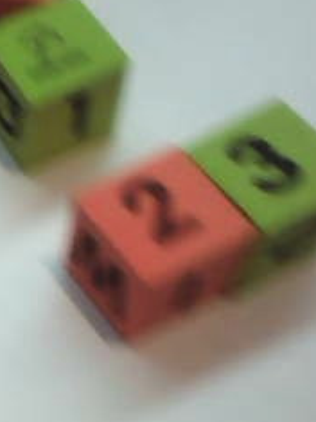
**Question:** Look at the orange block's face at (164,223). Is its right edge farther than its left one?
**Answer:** Yes.

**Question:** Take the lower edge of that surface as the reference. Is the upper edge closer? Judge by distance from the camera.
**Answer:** No.

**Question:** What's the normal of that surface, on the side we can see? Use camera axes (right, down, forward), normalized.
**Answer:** x=0.17, y=-0.57, z=-0.81

